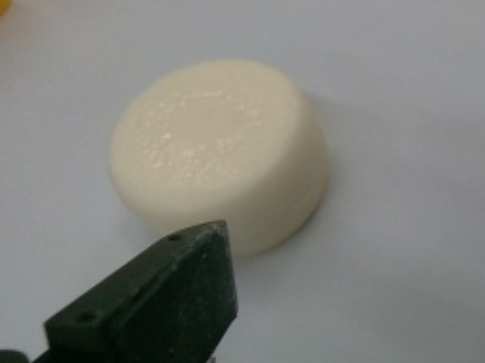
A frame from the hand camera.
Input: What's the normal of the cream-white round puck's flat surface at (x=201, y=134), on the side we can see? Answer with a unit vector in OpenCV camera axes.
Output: [-0.36, -0.51, -0.78]
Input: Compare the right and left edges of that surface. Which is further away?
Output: the left edge
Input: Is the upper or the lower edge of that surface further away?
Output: the upper edge
